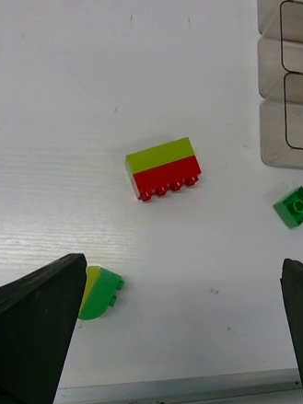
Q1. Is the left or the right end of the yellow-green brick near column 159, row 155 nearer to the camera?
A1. the left end

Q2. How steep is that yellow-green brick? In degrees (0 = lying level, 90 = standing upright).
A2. 0°

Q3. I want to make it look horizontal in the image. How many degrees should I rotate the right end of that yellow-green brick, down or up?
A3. turn it 16° down

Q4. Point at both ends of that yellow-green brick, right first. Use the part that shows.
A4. column 192, row 146 and column 127, row 165

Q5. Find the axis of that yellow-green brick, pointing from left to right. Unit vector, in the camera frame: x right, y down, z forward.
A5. [0.94, -0.31, 0.15]

